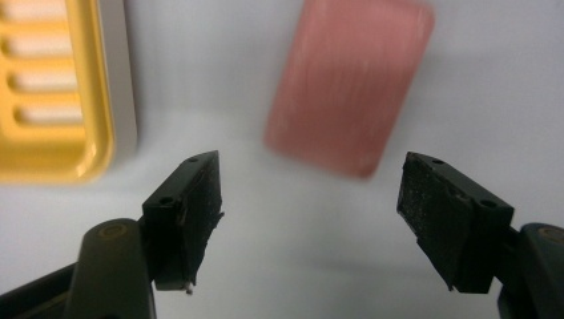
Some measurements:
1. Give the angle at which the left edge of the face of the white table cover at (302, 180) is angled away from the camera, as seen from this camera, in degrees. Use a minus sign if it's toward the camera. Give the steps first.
Normal (right, down, forward): (-0.08, 0.20, -0.98)
Result: 0
